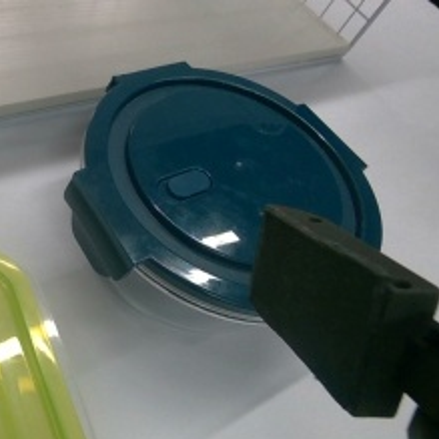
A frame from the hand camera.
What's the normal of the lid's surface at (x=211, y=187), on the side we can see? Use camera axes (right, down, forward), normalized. x=0.43, y=-0.53, z=-0.73
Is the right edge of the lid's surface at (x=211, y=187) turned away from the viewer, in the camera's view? yes
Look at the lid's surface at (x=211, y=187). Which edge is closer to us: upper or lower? lower
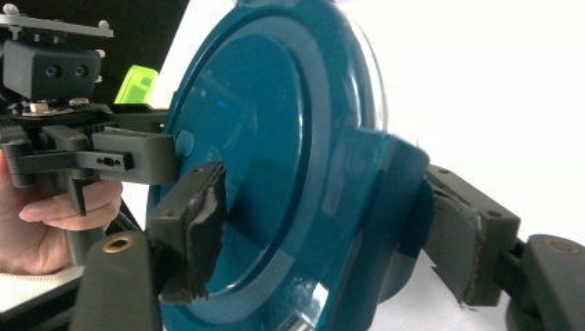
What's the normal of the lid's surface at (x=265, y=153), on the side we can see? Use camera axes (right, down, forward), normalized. x=-0.72, y=-0.20, z=-0.66
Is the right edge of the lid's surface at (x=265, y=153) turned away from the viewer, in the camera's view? no
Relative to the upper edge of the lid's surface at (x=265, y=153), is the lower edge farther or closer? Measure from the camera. closer
